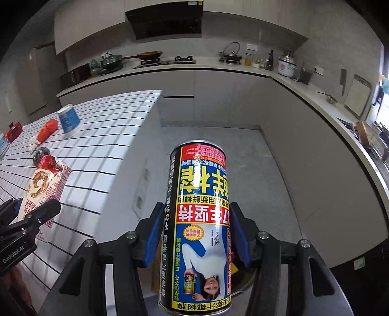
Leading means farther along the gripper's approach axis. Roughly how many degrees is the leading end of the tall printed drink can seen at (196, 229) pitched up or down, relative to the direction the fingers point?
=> Up by 43 deg
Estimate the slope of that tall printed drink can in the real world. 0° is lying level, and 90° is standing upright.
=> 12 deg
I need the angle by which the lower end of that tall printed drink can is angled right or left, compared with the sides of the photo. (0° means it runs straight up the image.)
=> 0 deg
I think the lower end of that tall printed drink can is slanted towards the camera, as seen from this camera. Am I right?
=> Yes
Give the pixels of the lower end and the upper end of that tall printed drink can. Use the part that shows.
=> (196, 315) and (196, 140)
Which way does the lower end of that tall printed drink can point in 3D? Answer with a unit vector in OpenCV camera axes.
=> (-0.01, 0.81, -0.58)
